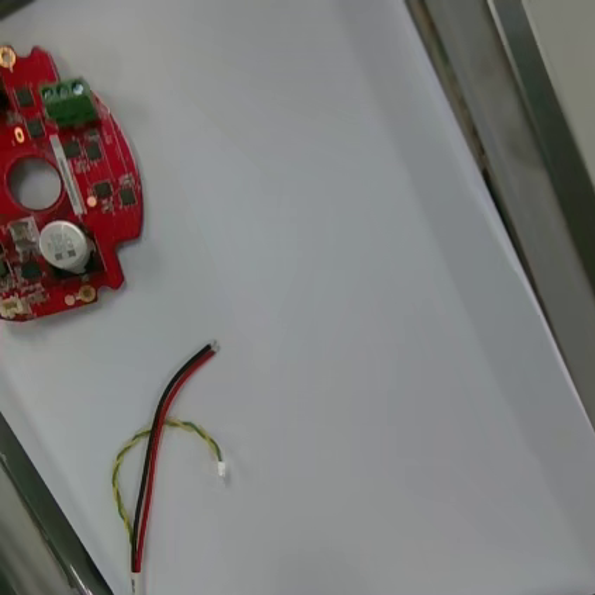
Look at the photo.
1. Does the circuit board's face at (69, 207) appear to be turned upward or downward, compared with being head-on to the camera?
Up.
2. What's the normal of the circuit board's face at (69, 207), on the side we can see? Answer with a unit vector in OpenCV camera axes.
x=0.10, y=-0.10, z=-0.99
